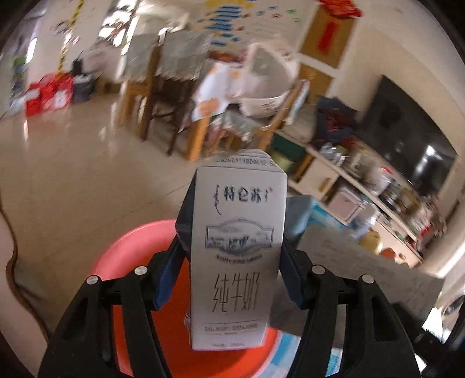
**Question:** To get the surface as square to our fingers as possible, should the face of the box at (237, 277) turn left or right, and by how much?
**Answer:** turn it 7° left

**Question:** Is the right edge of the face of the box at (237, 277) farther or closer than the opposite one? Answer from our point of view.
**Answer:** farther

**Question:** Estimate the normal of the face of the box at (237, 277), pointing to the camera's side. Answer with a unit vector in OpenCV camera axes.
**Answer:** [0.15, -0.06, -0.99]

